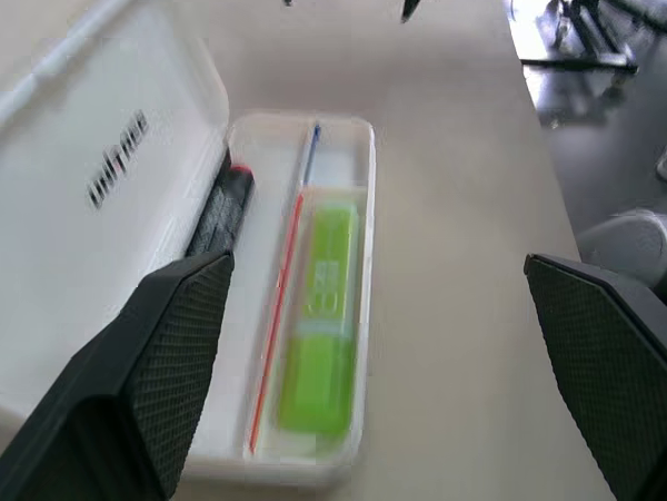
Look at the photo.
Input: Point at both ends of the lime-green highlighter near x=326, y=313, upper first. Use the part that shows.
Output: x=339, y=201 and x=312, y=434
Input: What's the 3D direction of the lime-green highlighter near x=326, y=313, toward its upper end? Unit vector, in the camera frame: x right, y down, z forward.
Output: (0.09, -0.78, 0.62)
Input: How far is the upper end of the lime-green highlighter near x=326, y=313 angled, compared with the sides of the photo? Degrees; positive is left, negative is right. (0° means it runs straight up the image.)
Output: -7
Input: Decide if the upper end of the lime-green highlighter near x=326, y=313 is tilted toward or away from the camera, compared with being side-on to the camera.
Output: away
